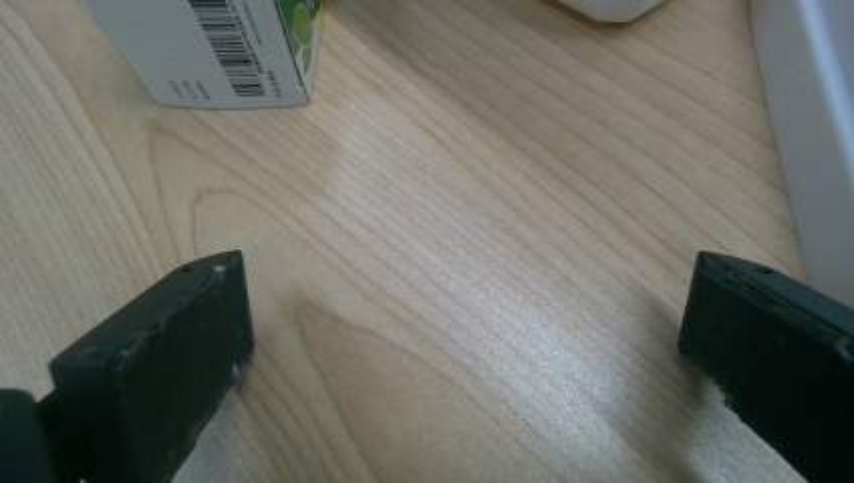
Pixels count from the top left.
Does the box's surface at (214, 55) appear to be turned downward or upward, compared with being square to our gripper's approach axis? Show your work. Normal (right, down, forward): [0.02, 0.89, -0.45]
Fingers: [-0.01, -0.31, 0.95]
Result: Down
